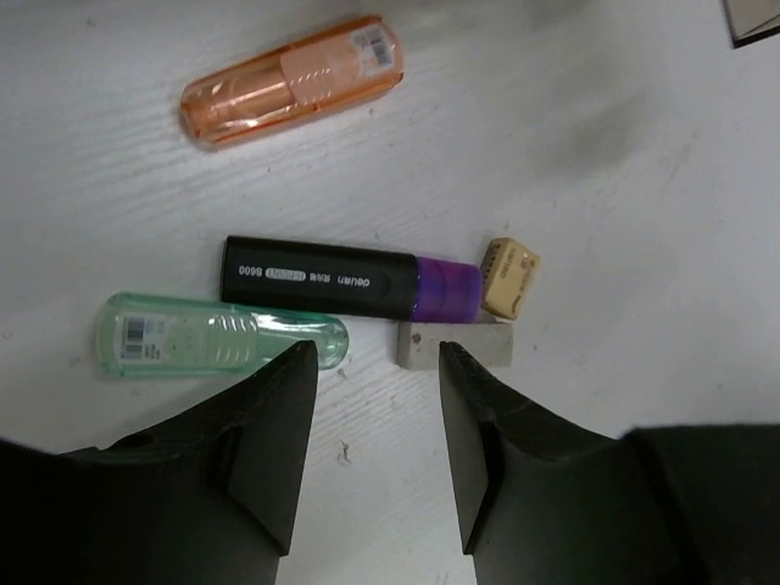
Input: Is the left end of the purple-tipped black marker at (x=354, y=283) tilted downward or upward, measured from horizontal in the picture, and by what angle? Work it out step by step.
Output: Ends: left (x=222, y=268); right (x=481, y=298)
Result: Up by 7°
